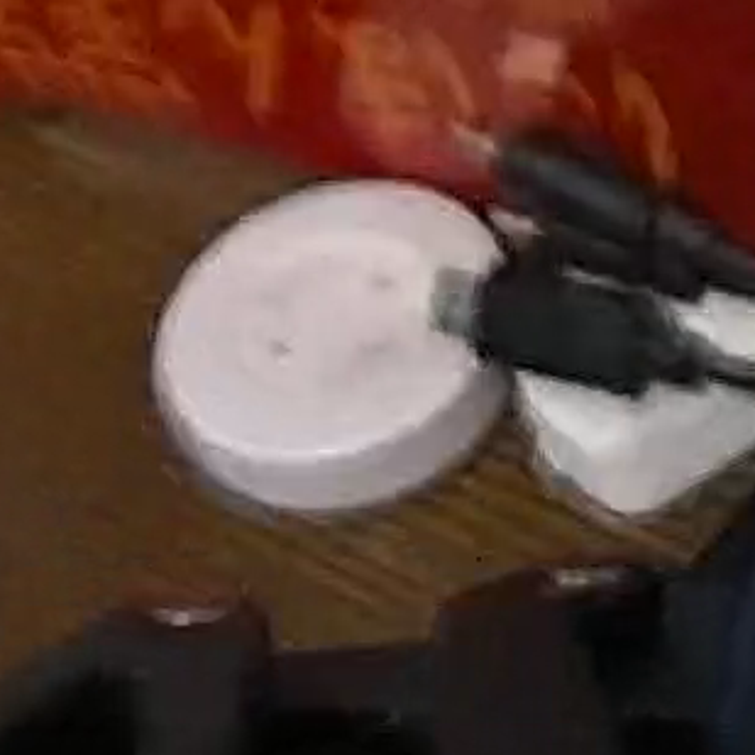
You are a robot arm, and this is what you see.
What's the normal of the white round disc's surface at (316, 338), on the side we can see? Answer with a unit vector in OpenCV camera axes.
(-0.30, -0.62, -0.73)
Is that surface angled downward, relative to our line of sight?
no
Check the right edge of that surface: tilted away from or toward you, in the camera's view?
toward
